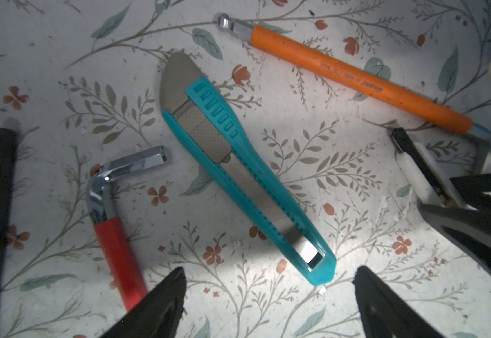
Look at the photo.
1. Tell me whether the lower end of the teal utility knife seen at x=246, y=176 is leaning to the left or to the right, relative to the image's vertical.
To the right.
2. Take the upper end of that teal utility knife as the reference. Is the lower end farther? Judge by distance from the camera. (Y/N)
Y
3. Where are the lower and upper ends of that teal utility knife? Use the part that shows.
x=330, y=280 and x=157, y=65
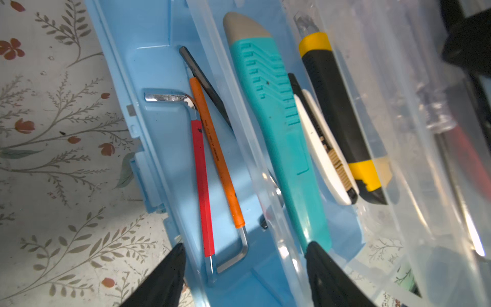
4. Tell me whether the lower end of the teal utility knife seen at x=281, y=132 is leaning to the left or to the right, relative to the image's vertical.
To the right.
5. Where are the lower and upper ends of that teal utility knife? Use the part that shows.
x=320, y=252 and x=241, y=5
